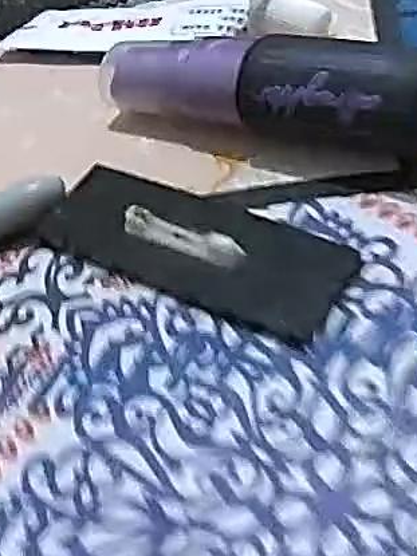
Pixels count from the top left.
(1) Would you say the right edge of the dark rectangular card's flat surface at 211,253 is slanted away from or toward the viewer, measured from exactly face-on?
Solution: toward
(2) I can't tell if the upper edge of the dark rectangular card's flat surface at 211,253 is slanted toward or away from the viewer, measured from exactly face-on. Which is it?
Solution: away
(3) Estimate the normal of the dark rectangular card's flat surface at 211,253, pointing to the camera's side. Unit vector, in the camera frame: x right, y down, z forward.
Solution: x=-0.20, y=-0.60, z=-0.77
